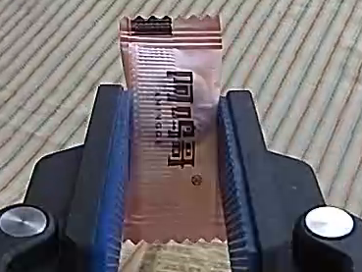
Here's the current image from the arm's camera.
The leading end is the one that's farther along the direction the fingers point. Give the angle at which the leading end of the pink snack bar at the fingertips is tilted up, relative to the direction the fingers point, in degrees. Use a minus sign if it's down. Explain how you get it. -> Ends: upper <171, 14>; lower <174, 241>
Axis, lower to upper (right, down, forward): [-0.01, -1.00, 0.01]
Fingers: [-0.03, -0.53, 0.85]
Result: 58
